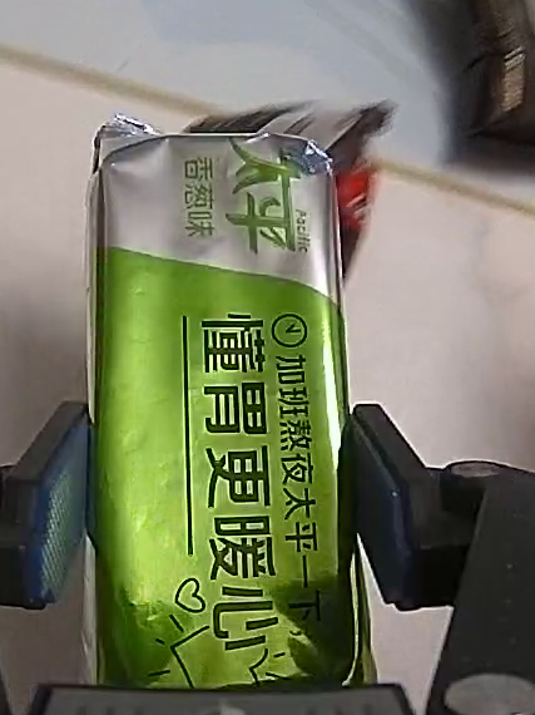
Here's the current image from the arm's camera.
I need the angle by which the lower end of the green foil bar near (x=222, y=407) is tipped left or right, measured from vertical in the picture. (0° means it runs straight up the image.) 3° right
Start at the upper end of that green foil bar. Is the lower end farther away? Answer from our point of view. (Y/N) N
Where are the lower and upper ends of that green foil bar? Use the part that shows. (x=235, y=694) and (x=209, y=118)
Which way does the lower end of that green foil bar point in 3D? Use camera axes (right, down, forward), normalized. x=0.06, y=0.95, z=-0.30
